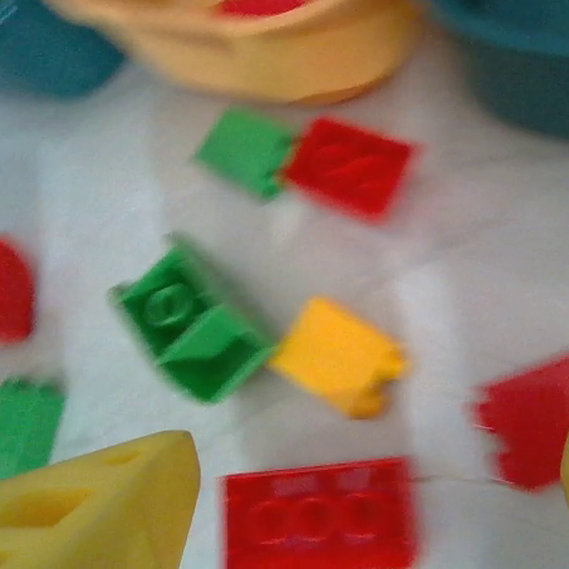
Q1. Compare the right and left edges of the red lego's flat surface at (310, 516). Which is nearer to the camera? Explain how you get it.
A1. Normal (right, down, forward): [-0.43, -0.32, -0.85]
Result: Right

